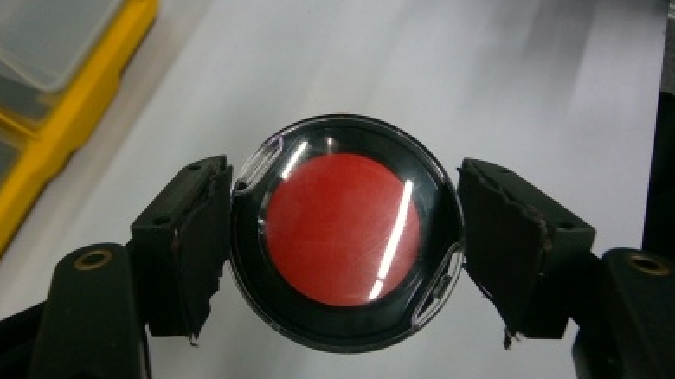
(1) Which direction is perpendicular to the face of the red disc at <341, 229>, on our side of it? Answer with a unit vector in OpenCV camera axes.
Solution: [0.07, -0.29, -0.95]
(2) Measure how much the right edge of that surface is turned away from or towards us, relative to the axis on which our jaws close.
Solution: 0 deg
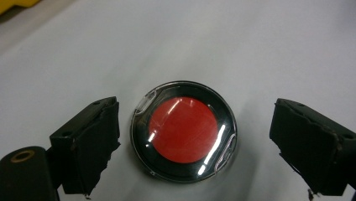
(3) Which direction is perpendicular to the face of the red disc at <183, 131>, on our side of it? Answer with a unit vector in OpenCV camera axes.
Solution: [0.05, -0.42, -0.90]
